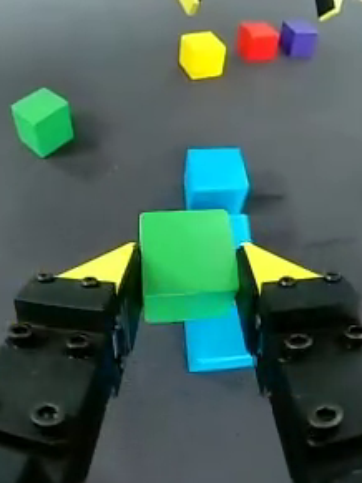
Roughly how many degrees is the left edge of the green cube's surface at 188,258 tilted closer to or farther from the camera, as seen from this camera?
closer by 3 degrees
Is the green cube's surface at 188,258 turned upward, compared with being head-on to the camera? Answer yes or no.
yes
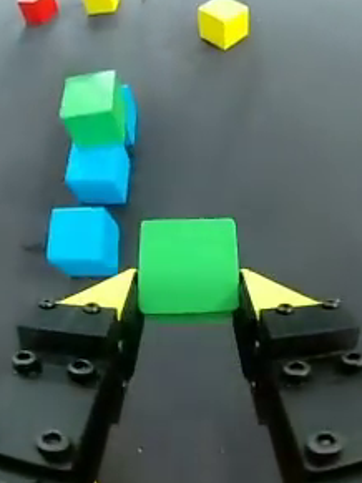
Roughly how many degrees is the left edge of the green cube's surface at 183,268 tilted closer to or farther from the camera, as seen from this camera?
farther by 2 degrees
